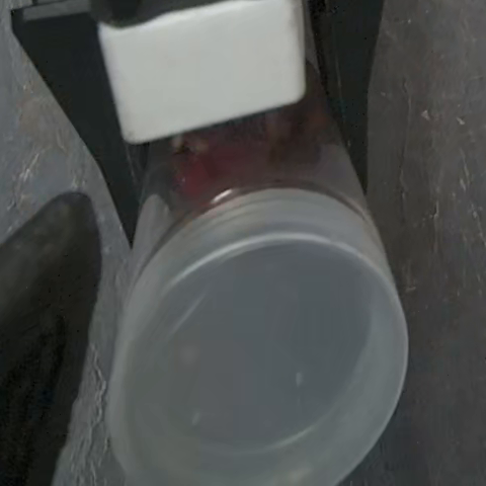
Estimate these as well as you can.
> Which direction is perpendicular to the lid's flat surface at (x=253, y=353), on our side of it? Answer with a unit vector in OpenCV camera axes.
x=0.18, y=0.58, z=-0.79
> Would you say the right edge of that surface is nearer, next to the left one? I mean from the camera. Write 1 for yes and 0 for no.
0
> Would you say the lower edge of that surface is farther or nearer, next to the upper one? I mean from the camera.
farther
